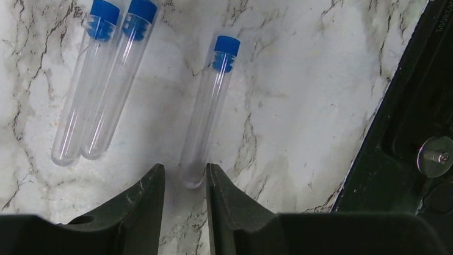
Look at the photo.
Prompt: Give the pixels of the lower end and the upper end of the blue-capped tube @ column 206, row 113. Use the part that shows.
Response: column 186, row 187 and column 227, row 36

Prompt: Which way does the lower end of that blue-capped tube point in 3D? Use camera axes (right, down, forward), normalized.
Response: x=-0.27, y=0.96, z=0.08

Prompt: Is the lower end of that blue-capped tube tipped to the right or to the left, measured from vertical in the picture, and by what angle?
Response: 15 deg left.

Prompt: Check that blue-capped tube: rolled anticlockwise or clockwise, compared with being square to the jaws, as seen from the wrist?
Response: Clockwise.

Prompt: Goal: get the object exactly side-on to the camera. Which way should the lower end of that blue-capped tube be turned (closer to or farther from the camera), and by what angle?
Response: Turn it 3 deg closer to the camera.

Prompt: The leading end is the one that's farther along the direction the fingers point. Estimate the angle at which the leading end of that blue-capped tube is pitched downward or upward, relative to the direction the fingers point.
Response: 49 deg up.

